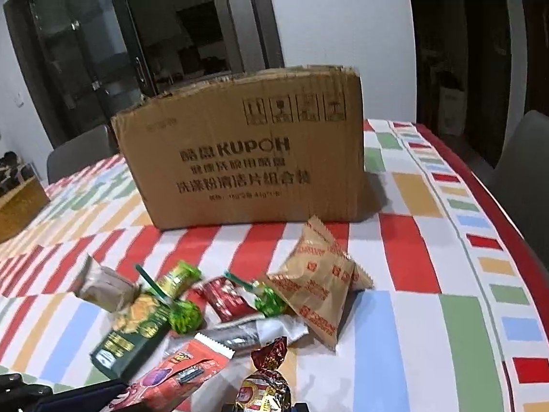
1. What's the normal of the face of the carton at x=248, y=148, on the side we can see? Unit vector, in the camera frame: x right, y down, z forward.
x=-0.16, y=0.53, z=-0.83
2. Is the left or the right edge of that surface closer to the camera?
Right
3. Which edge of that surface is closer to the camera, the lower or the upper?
Upper
